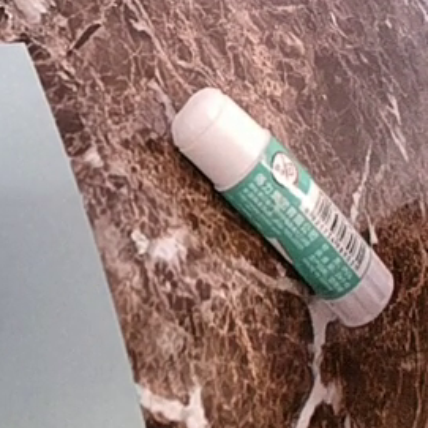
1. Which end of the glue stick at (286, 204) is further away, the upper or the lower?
the lower end
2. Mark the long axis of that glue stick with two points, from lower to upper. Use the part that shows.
(376, 315) and (185, 104)
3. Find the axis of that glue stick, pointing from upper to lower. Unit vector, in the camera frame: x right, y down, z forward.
(0.69, 0.65, 0.32)
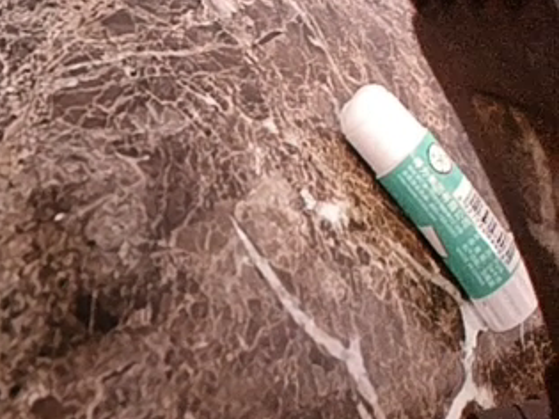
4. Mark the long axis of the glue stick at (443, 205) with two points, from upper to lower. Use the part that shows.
(353, 97) and (522, 322)
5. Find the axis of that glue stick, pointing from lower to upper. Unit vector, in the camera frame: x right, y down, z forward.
(-0.67, -0.74, -0.06)
